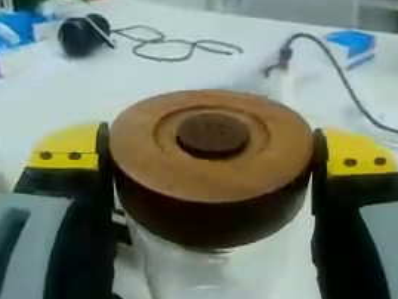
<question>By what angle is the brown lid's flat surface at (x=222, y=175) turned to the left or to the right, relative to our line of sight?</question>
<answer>To the right by 3 deg</answer>
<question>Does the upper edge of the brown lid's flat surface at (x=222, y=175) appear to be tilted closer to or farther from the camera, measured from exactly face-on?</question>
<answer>Farther from the camera</answer>
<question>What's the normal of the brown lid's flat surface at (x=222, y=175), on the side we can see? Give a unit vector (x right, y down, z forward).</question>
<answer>(0.00, -0.74, -0.67)</answer>
